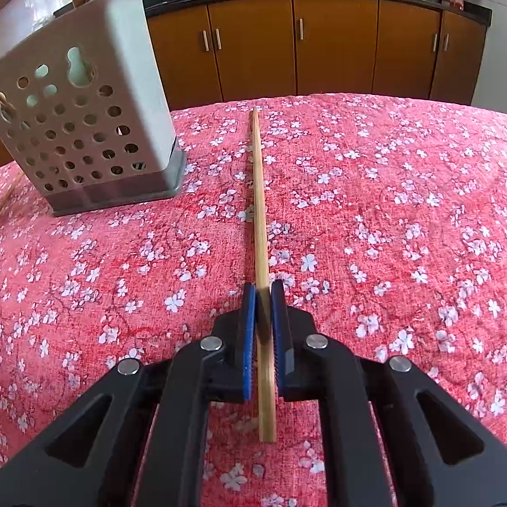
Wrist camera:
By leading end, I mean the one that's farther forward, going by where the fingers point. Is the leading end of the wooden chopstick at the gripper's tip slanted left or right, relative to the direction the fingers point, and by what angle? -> 3 degrees left
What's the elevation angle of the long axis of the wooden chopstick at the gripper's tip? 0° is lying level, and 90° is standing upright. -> 1 degree
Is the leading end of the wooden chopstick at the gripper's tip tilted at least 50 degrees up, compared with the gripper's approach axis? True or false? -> false
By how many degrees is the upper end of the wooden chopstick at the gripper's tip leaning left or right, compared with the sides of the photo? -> 2 degrees left
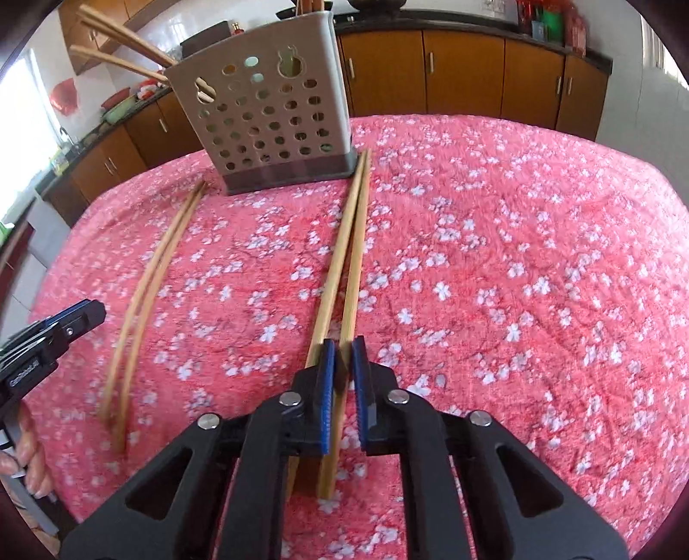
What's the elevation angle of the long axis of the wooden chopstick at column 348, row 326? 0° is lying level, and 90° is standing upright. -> 0 degrees
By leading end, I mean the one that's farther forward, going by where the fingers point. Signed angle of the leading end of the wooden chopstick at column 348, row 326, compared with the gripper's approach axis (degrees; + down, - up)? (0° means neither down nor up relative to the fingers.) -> -41
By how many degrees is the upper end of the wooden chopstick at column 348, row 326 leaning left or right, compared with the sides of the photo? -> 7 degrees right
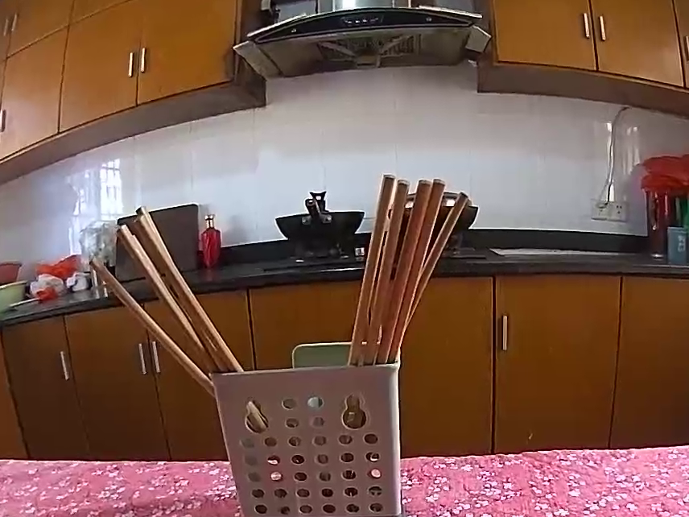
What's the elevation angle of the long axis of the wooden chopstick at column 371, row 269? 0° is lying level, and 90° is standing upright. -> 65 degrees
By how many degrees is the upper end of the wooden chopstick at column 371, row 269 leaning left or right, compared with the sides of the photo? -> 11 degrees right
